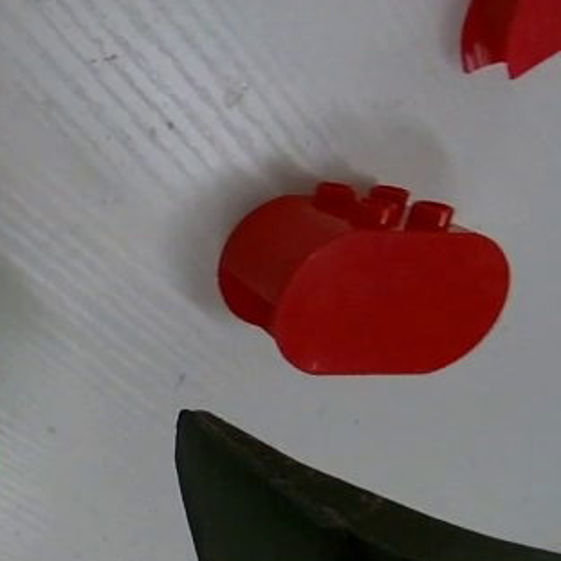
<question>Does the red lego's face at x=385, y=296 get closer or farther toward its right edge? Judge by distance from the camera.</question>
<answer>farther</answer>
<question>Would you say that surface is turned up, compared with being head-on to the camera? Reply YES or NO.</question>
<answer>NO</answer>
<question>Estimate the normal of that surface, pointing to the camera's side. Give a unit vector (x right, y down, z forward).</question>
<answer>x=0.48, y=0.36, z=-0.80</answer>
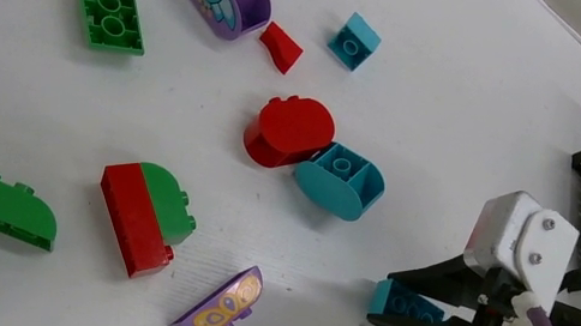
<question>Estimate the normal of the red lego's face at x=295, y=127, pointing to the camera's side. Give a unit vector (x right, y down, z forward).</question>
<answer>x=0.44, y=-0.35, z=-0.83</answer>
